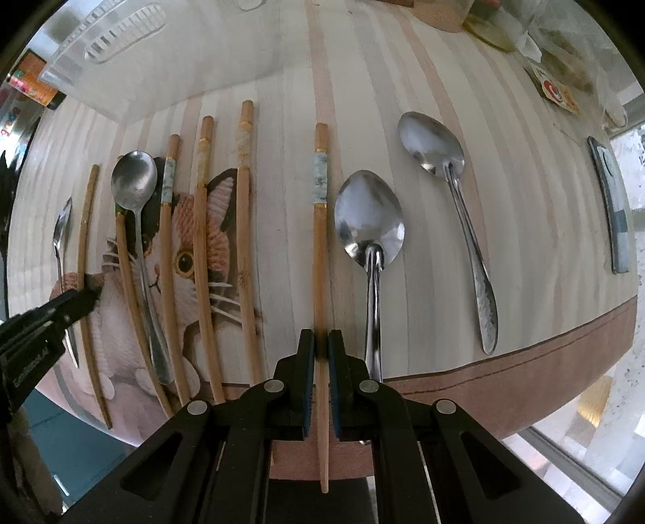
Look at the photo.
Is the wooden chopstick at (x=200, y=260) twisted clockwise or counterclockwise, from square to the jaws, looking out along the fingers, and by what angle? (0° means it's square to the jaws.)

5 degrees counterclockwise

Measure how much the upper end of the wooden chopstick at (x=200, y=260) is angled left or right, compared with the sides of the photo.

3 degrees left

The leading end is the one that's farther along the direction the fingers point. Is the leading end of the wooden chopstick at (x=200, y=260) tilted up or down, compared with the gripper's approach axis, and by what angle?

74 degrees up

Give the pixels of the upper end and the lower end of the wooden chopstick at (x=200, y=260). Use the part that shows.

(x=208, y=116) and (x=221, y=403)

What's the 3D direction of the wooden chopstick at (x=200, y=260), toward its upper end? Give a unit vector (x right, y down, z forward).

x=-0.08, y=-0.99, z=0.07

